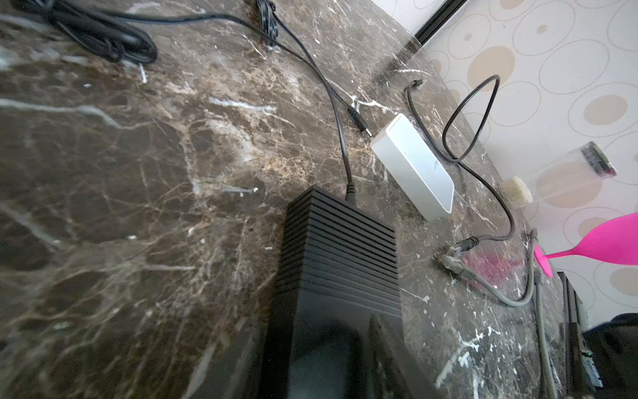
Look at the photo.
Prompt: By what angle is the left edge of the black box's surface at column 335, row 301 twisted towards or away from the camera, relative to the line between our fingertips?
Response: Towards by 34 degrees.

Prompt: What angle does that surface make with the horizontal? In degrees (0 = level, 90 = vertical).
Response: 1 degree.

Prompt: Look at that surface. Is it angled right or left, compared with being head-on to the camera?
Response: Right.

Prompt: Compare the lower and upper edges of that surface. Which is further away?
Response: Upper.

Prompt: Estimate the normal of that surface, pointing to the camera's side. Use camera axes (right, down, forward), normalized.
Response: [0.58, -0.43, -0.70]

